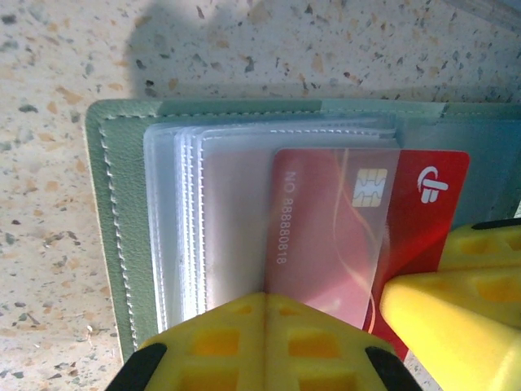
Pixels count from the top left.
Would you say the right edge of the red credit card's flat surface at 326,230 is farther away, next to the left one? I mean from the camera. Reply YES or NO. YES
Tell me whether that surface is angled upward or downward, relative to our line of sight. Downward.
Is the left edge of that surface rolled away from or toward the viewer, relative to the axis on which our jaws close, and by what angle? Toward the viewer by 16°.
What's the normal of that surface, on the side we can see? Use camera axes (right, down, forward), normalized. x=0.25, y=0.36, z=-0.90
